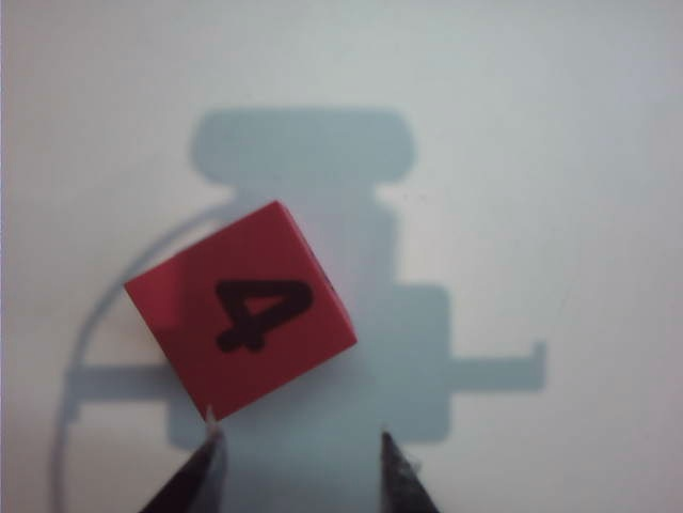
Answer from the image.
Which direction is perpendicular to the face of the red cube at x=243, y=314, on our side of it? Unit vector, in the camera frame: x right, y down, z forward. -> (0.05, 0.02, -1.00)
